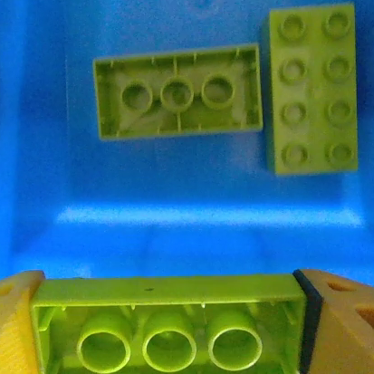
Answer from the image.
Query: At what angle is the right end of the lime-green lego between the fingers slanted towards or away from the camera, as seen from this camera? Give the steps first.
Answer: Ends: right [309, 326]; left [28, 325]
Axis, left to right (right, down, forward): [1.00, 0.01, 0.07]
Result: away by 1°
